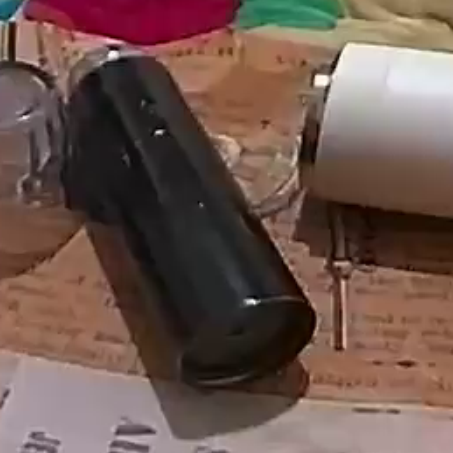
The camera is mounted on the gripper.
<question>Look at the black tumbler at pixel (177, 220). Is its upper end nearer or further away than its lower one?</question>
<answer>further away</answer>
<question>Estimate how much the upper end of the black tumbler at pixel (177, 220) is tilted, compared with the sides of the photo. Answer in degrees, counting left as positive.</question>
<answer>27</answer>
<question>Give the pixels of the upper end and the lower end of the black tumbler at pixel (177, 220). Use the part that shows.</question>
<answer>(96, 57) and (259, 379)</answer>
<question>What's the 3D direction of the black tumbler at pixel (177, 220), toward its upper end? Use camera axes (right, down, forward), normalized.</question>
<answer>[-0.37, -0.68, 0.63]</answer>
